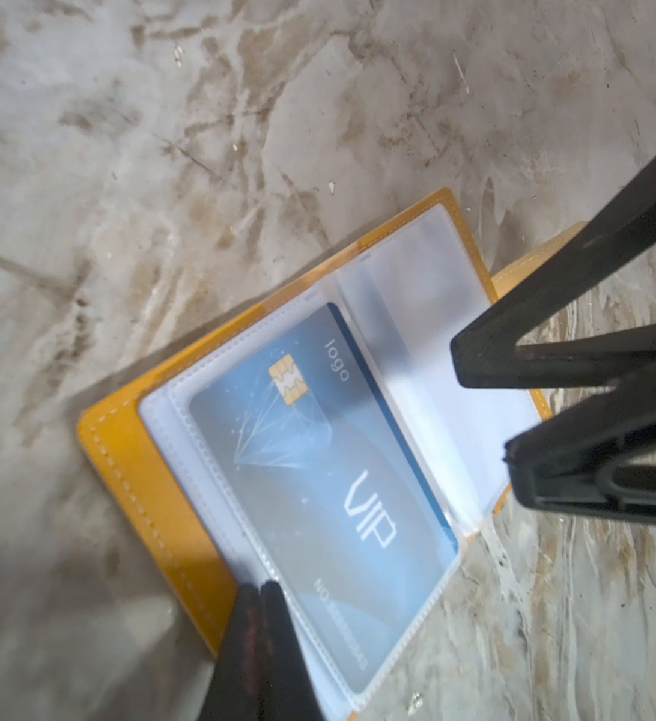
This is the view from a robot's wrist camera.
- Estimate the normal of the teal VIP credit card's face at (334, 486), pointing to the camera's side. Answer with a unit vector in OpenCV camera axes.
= [0.61, -0.17, -0.78]
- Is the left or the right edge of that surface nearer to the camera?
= The left edge
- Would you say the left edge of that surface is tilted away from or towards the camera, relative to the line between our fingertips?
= Towards the camera
